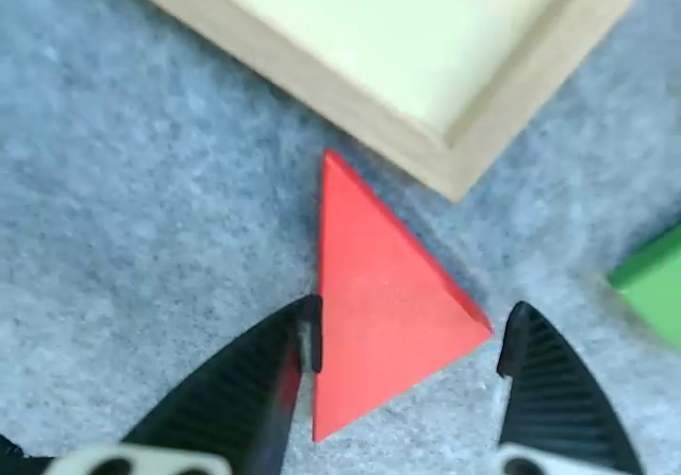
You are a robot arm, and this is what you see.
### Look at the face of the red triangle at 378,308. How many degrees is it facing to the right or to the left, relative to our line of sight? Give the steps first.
Normal (right, down, forward): [-0.08, 0.47, -0.88]
Result: 1 degree to the left

